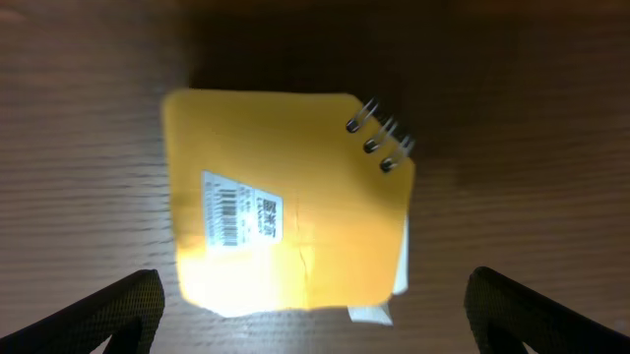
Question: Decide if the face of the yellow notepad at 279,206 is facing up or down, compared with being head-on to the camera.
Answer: down

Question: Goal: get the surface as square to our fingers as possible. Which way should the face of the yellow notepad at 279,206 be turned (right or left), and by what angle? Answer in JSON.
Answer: {"turn": "left", "degrees": 3}

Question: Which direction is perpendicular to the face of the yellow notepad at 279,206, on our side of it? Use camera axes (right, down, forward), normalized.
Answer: (0.05, 0.31, -0.95)

